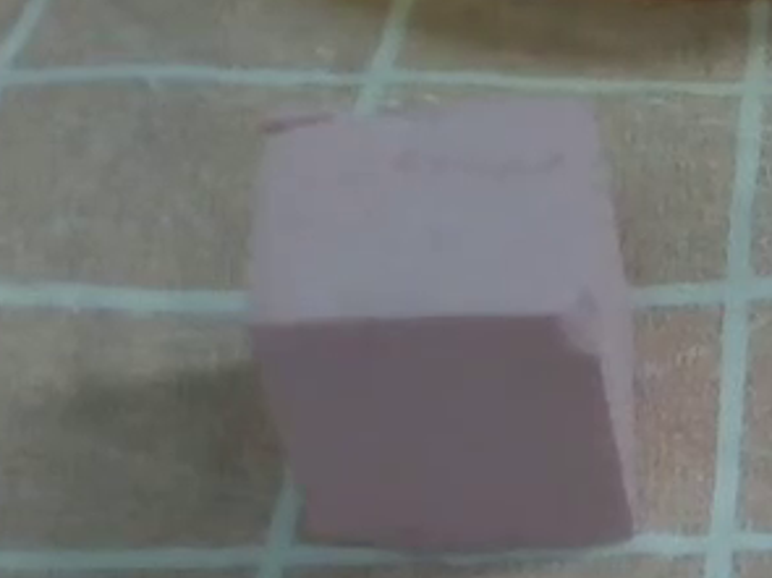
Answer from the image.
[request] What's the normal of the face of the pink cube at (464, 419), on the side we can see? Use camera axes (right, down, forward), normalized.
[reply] (-0.13, 0.67, -0.73)
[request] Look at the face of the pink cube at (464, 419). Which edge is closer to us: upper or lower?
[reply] The upper edge
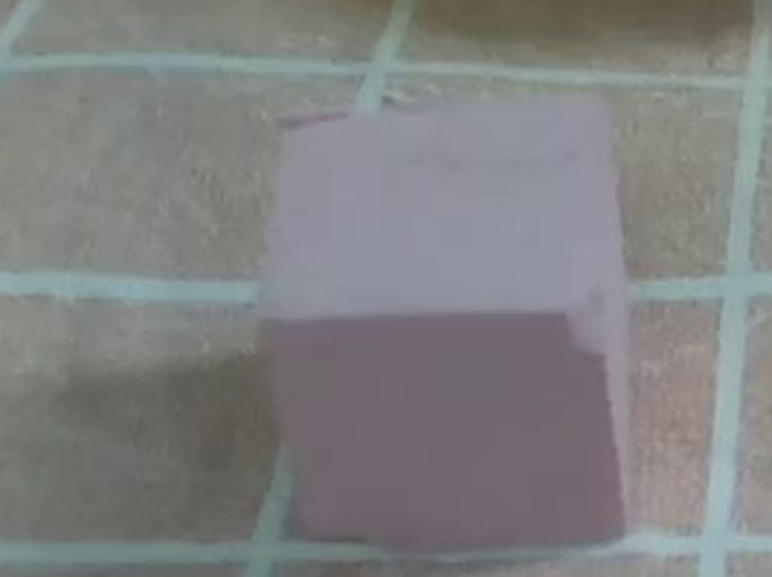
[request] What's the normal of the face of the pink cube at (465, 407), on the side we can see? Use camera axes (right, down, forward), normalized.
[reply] (-0.13, 0.67, -0.73)
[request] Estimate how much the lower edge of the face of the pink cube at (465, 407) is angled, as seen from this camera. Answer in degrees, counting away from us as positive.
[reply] 45
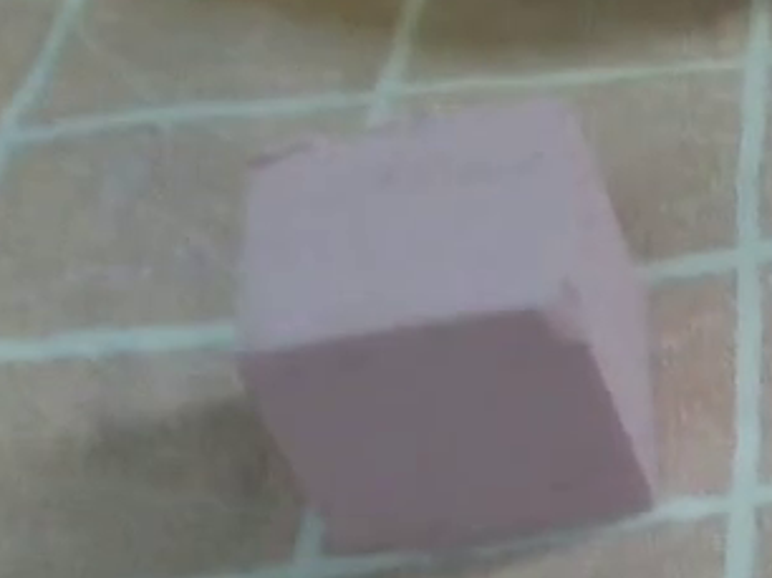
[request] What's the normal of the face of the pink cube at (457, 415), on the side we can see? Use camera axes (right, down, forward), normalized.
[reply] (-0.11, 0.68, -0.73)
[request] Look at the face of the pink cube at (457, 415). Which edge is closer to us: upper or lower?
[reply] The upper edge
